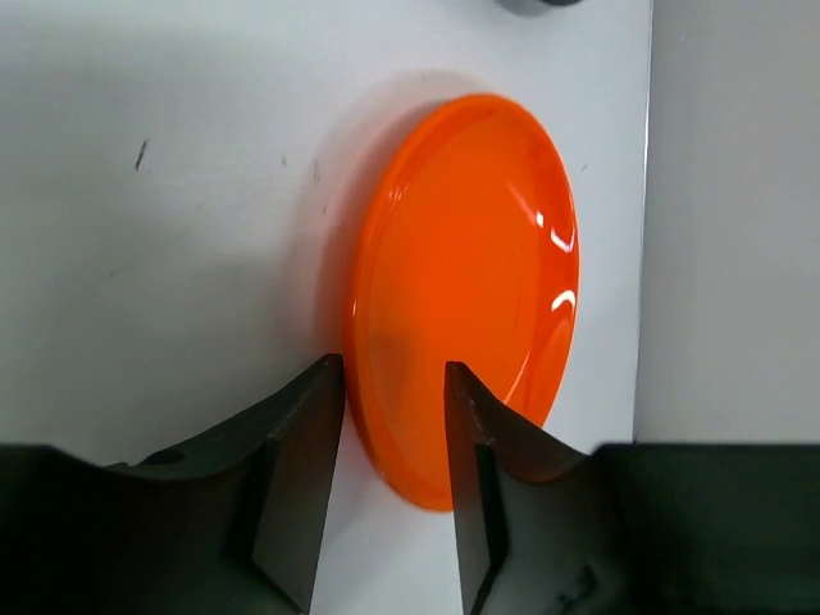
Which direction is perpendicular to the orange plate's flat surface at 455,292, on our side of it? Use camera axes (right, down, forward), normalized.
x=0.76, y=0.12, z=-0.64
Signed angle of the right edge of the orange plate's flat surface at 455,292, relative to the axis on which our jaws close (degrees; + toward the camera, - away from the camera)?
-50
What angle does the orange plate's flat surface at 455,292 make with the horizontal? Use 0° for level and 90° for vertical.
0 deg
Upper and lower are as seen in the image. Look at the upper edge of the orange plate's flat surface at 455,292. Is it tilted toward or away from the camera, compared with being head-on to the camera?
Toward
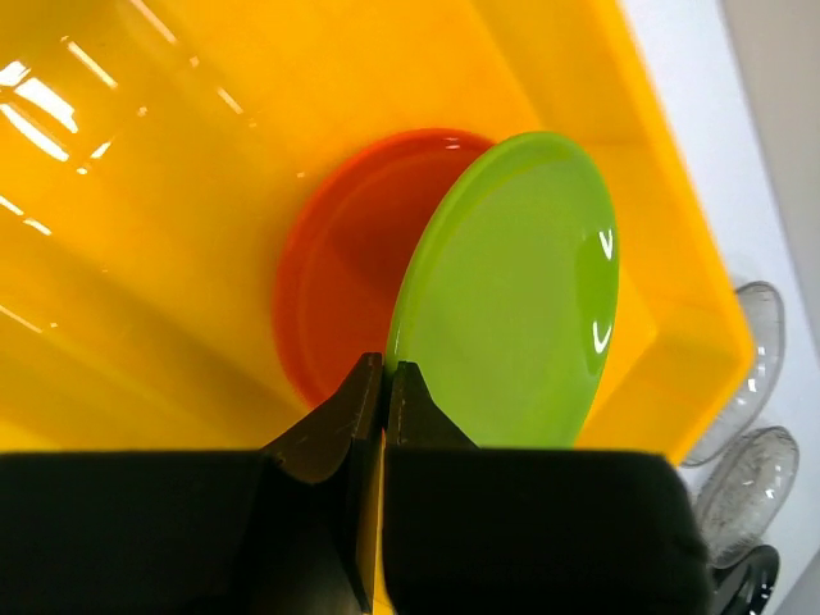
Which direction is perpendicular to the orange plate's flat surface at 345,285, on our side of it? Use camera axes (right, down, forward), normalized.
x=0.62, y=0.29, z=-0.73
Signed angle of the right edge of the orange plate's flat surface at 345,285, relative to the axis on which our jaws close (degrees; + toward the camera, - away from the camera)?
-39
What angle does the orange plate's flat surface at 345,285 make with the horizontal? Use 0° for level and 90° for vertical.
11 deg
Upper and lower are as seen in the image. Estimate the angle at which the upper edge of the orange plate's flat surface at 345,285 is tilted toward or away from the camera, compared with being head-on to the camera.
18 deg toward
